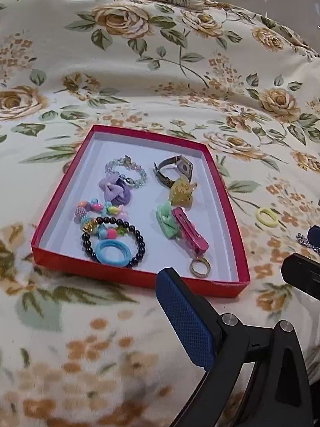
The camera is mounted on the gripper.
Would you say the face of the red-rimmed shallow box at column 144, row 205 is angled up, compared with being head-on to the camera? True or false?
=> true
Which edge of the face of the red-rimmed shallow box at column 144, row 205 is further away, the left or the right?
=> the right edge
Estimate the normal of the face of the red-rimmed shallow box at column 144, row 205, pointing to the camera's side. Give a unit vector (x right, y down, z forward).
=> (0.24, -0.72, -0.65)
